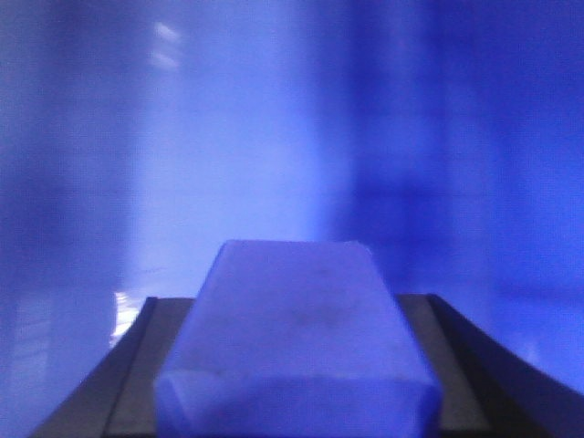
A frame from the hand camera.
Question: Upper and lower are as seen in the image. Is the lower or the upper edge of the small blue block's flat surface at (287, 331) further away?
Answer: the upper edge

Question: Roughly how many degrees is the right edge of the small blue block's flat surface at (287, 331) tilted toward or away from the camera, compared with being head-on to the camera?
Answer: 0 degrees

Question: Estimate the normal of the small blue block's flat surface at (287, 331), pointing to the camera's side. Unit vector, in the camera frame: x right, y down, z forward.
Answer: x=0.00, y=-0.92, z=-0.39

